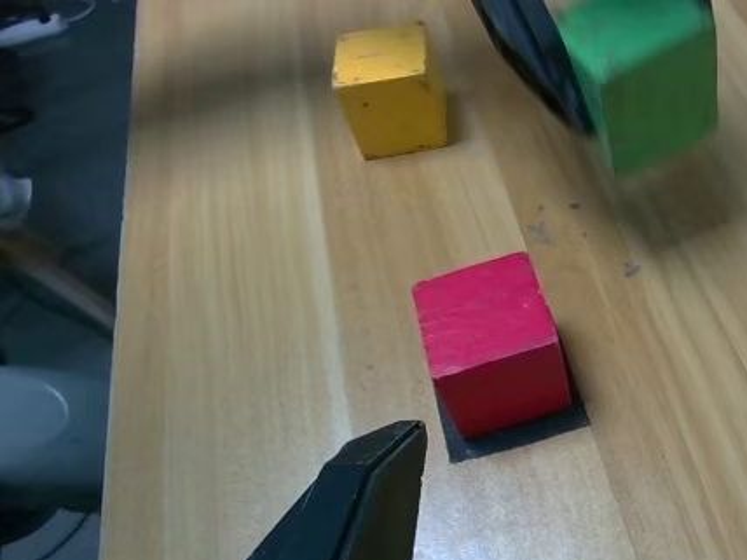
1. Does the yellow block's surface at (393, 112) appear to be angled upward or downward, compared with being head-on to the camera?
Downward
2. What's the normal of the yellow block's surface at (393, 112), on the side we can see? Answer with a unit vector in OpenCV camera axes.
(0.01, 0.70, -0.72)
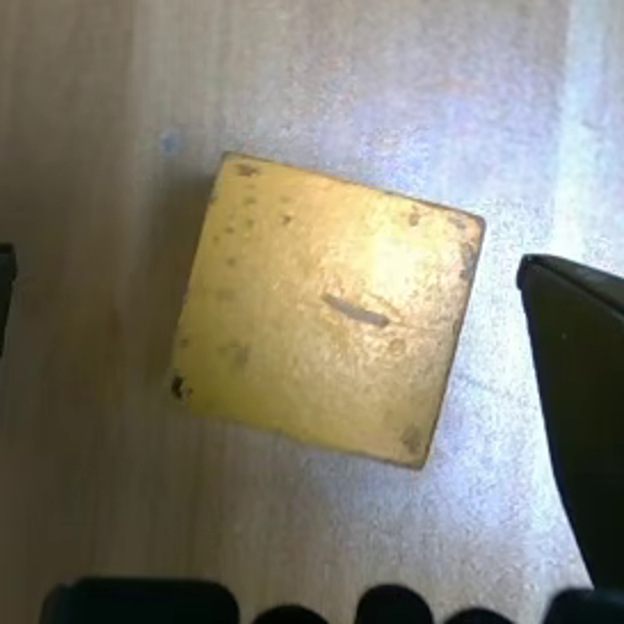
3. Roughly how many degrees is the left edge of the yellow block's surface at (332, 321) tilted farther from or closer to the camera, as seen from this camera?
1° closer to the camera
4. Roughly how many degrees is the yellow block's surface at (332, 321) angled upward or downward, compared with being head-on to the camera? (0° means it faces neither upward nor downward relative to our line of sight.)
2° downward
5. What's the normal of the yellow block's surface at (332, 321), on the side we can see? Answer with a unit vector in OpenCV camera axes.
(-0.01, 0.03, -1.00)
